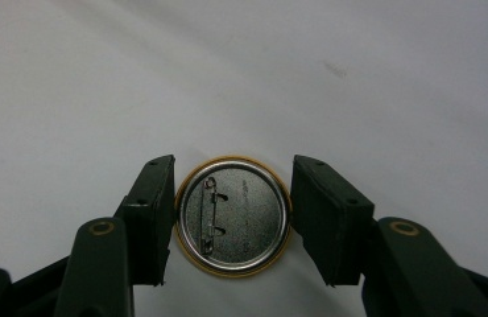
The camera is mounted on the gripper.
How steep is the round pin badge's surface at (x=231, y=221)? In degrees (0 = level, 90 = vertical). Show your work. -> Normal (right, down, forward): [0.09, -0.24, -0.97]
Up: [0.10, -0.37, -0.92]
Result: 8 deg.
